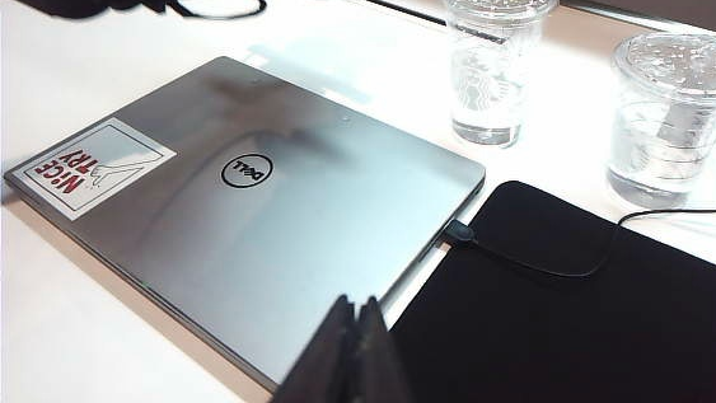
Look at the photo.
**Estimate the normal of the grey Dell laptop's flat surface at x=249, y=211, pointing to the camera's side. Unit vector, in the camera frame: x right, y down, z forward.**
(-0.05, -0.69, -0.72)

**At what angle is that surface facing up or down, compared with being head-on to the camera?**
44° up.

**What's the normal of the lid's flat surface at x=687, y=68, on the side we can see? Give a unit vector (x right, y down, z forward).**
(-0.12, -0.65, -0.75)

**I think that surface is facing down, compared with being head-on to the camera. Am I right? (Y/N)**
N

